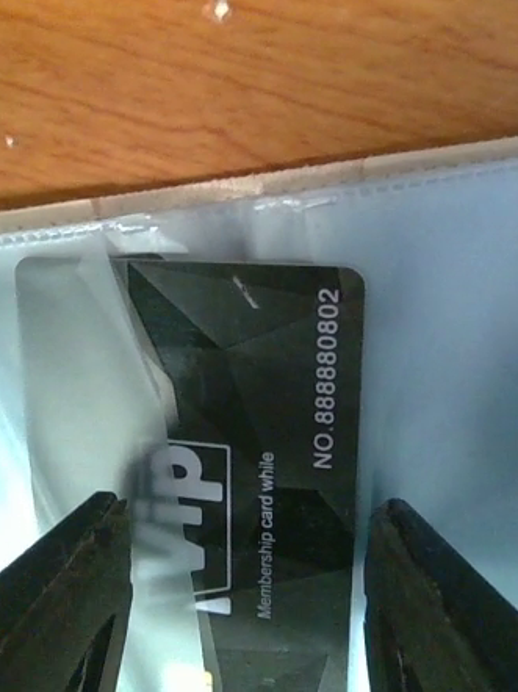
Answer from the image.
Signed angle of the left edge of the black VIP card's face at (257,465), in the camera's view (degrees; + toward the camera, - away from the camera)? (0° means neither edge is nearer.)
-12

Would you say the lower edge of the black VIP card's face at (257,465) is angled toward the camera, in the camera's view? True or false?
false

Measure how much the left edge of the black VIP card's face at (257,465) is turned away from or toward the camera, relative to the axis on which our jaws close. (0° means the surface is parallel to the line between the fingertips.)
away from the camera by 11°

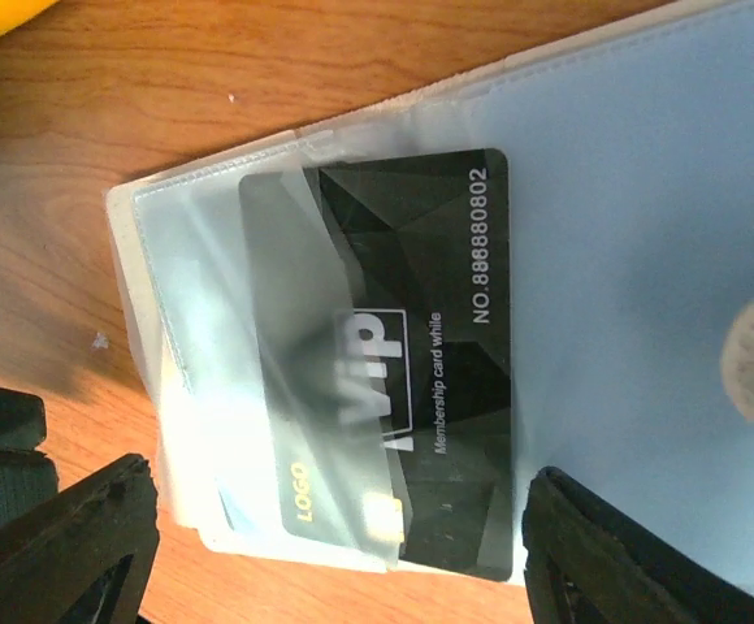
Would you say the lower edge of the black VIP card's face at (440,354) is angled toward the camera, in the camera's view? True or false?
false

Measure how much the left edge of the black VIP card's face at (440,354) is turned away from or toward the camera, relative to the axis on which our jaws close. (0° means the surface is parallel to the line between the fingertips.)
away from the camera by 21°

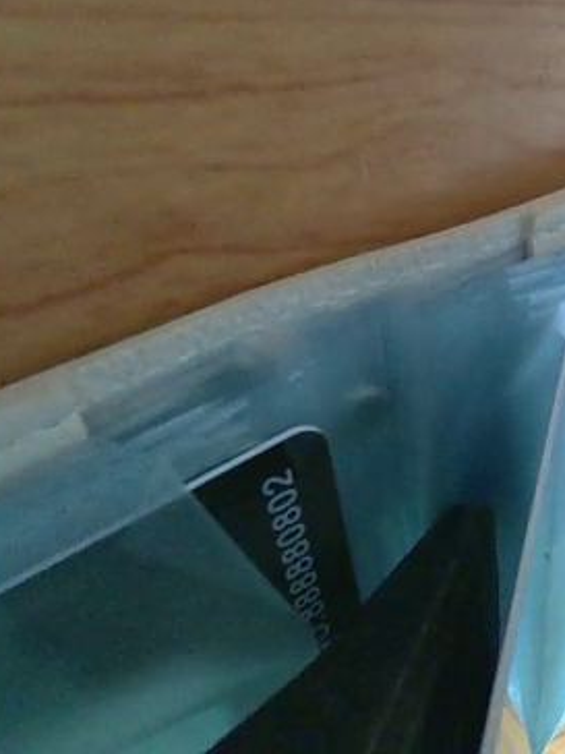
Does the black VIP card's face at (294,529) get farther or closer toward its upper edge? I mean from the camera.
closer

